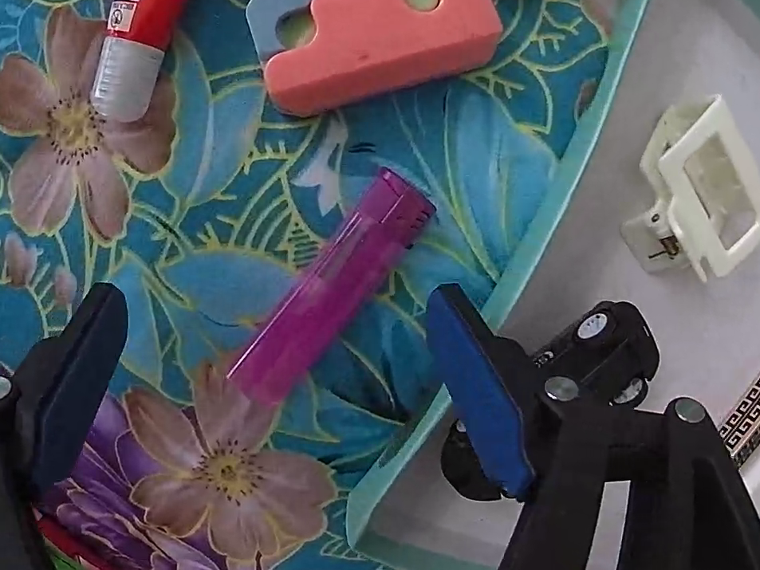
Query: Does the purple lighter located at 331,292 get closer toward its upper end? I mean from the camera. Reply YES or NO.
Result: YES
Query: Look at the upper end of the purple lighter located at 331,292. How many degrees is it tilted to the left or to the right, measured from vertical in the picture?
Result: right by 38°
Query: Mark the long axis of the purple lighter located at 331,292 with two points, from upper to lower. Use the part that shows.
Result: 411,185 and 245,395
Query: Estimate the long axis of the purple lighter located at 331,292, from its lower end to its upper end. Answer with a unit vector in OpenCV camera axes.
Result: x=0.61, y=-0.78, z=-0.17
